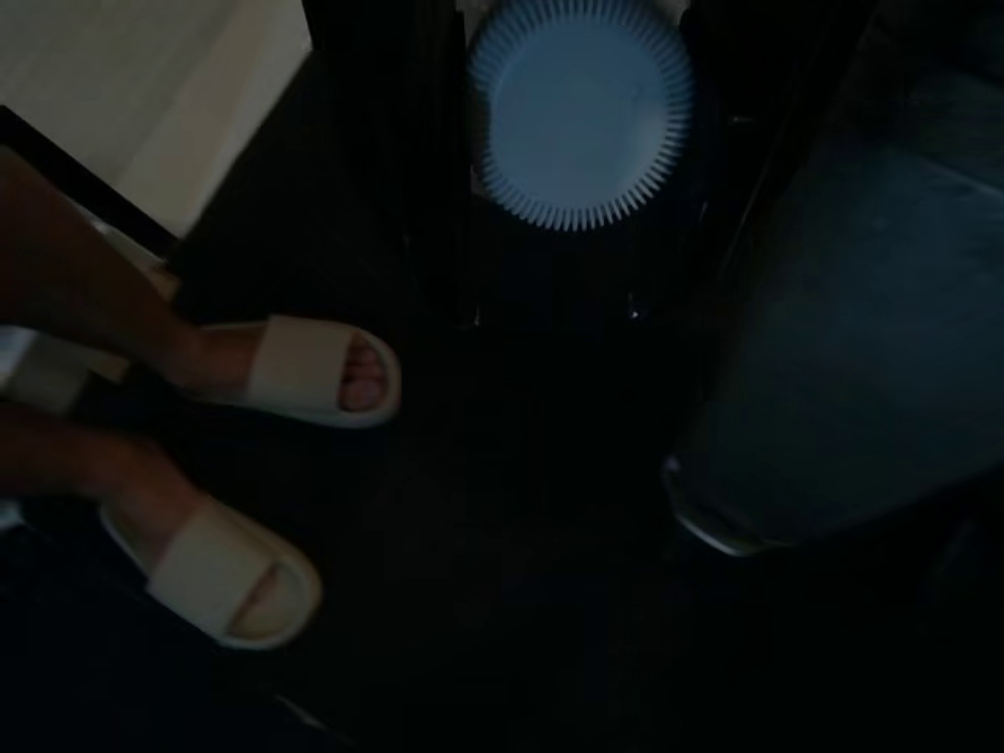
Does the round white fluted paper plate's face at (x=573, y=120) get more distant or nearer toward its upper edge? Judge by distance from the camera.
nearer

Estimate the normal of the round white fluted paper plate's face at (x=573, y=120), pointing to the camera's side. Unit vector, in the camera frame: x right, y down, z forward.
x=-0.10, y=0.60, z=-0.79

